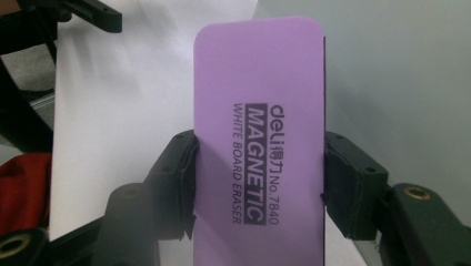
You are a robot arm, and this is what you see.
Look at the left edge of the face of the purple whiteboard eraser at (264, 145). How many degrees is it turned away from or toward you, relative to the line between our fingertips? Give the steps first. Normal (right, down, forward): [-0.18, -0.03, -0.98]
Line between the fingertips: [1.00, 0.01, 0.01]
Result: 11 deg away
